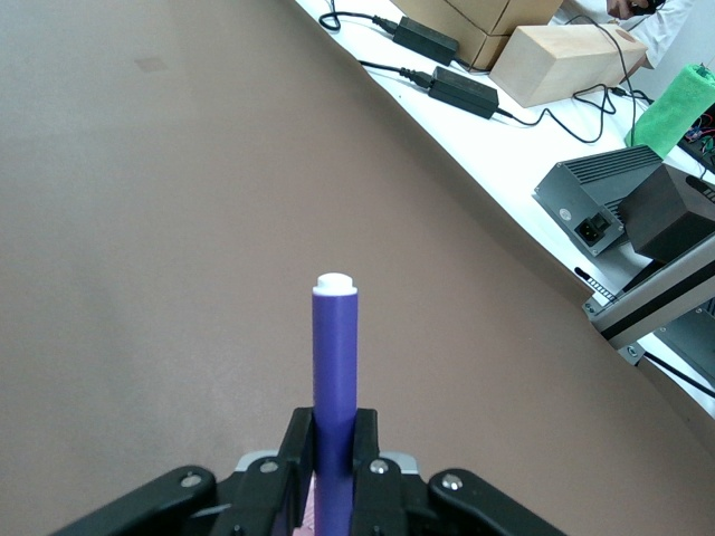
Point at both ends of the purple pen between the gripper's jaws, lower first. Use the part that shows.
x=333, y=535 and x=335, y=272
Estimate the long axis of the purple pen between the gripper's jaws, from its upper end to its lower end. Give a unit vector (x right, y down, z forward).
(-0.01, 1.00, 0.00)
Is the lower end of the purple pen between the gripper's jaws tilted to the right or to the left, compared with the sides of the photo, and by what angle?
1° to the left.
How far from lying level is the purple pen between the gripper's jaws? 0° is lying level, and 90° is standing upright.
36°.
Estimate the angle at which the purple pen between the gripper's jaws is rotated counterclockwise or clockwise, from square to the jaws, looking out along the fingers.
2° clockwise.
